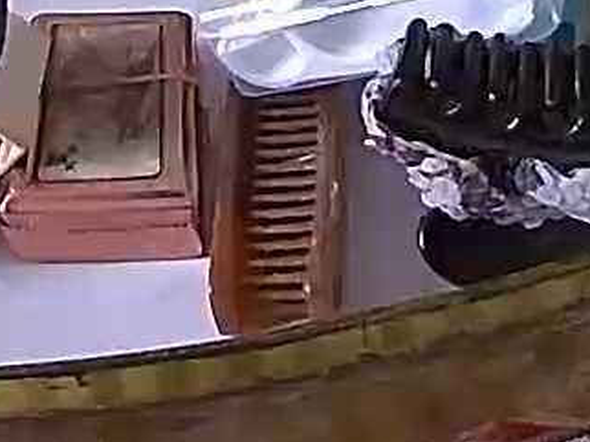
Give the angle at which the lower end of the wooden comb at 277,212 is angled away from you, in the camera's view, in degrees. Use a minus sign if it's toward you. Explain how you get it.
Ends: lower 263,342; upper 293,81
Axis, upper to lower (right, down, forward): (-0.08, 0.74, -0.67)
Result: -43
